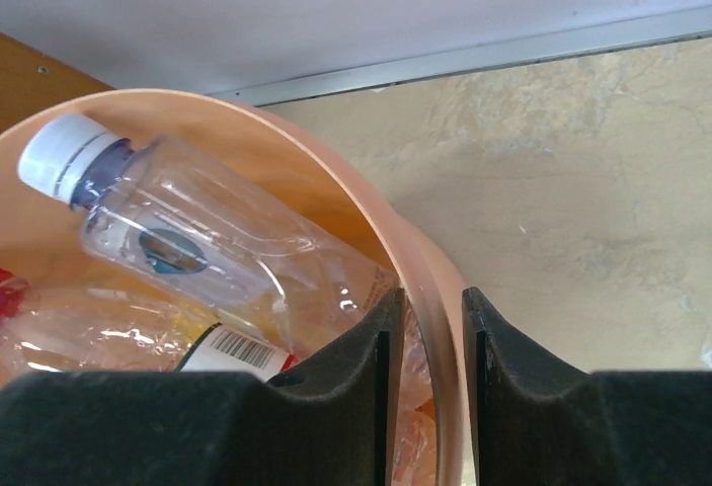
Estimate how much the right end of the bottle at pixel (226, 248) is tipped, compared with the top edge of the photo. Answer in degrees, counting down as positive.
31
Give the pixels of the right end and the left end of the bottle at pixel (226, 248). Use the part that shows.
(368, 334) and (37, 133)
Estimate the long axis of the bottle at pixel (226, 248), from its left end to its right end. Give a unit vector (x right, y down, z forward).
x=0.81, y=0.56, z=0.18
